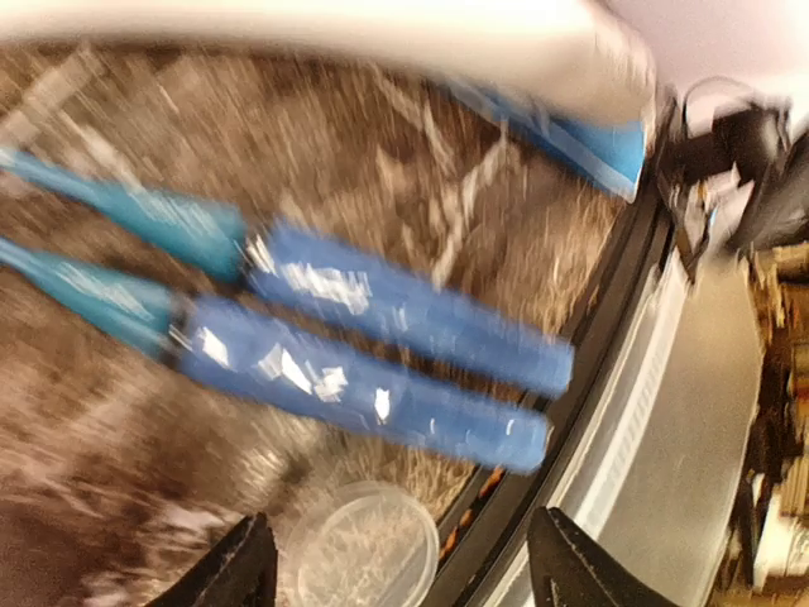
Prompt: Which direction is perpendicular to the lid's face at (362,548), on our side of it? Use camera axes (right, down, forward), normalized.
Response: (0.57, -0.14, -0.81)

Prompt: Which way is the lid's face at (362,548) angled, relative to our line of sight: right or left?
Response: Right

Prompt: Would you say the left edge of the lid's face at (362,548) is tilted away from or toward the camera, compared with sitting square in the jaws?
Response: Toward the camera

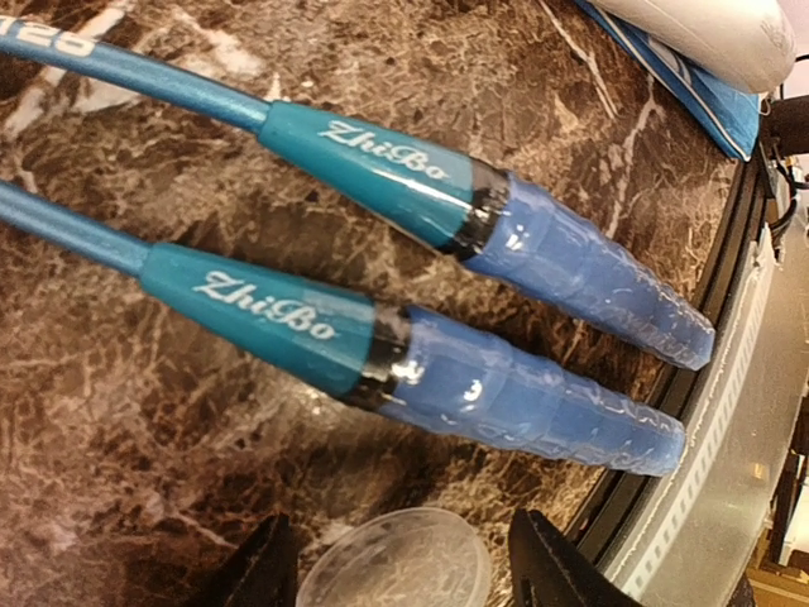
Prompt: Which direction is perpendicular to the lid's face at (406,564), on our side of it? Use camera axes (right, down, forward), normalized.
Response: (0.51, 0.02, -0.86)

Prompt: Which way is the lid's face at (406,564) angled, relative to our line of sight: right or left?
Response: Right

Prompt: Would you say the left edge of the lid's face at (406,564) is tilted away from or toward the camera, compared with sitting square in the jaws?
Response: Toward the camera

